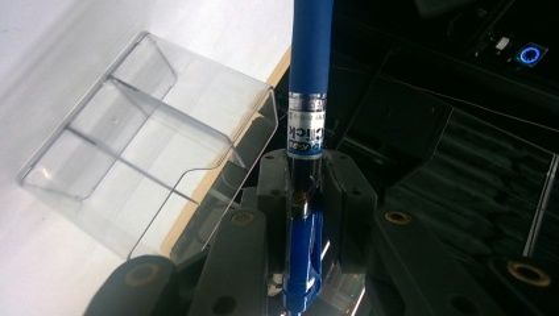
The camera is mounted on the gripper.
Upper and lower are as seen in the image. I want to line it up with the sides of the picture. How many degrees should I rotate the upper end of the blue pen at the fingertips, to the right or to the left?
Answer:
turn it left by 1 degree
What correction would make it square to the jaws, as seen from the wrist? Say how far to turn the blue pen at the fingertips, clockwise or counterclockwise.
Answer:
0 degrees
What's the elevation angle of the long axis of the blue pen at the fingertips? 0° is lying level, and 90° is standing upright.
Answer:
24 degrees
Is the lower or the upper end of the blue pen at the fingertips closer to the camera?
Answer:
upper
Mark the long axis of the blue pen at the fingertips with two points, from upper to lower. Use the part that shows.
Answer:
(310, 0) and (304, 315)
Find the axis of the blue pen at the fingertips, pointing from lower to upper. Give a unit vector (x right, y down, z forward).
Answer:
x=0.00, y=-0.98, z=-0.20
